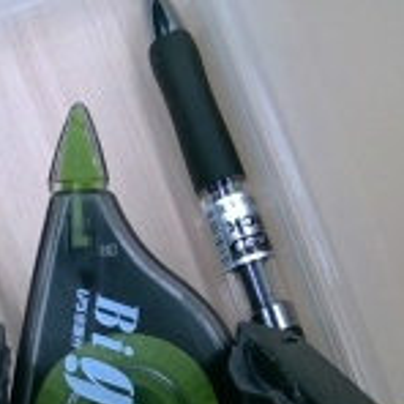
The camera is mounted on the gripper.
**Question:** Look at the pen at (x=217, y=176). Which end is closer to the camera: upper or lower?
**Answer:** the lower end

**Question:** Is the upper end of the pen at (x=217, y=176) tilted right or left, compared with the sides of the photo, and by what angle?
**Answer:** 20° left

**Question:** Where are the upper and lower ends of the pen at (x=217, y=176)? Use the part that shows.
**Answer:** (x=152, y=2) and (x=277, y=338)

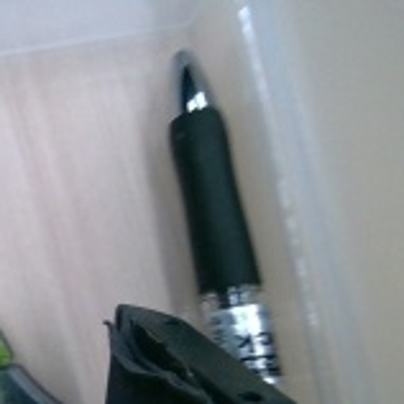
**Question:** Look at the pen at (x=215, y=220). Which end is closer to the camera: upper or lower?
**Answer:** the lower end

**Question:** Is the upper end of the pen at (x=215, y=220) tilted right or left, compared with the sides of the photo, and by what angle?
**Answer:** 12° left

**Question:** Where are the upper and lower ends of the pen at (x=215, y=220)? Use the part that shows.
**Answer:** (x=180, y=52) and (x=249, y=385)

